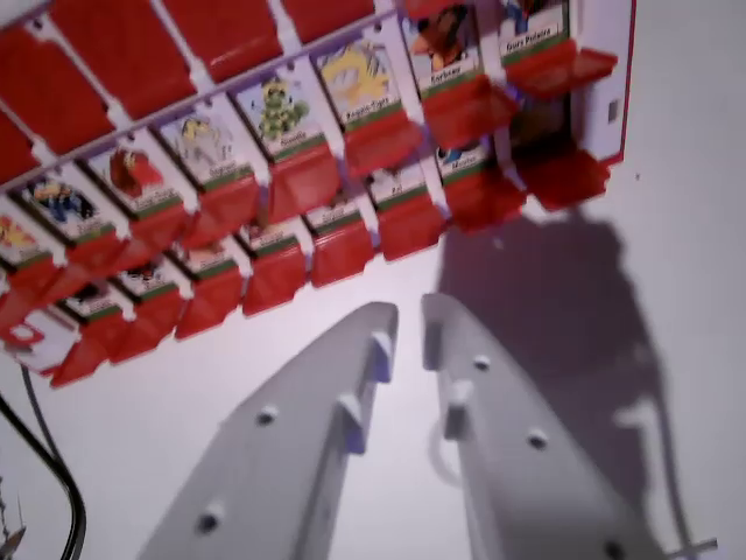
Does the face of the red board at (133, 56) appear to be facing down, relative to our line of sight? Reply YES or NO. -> YES
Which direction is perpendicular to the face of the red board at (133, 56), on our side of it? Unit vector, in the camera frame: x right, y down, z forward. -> (0.14, 0.68, -0.72)
